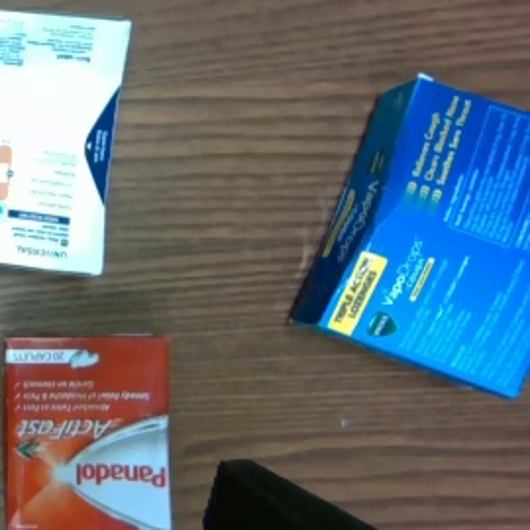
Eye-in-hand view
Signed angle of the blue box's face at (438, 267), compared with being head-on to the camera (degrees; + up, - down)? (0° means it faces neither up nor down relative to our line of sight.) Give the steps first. Normal (right, down, forward): [0.38, 0.02, -0.92]
Result: -2
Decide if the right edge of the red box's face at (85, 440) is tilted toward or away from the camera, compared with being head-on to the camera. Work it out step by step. Normal (right, down, forward): [0.42, -0.04, -0.91]
Result: away
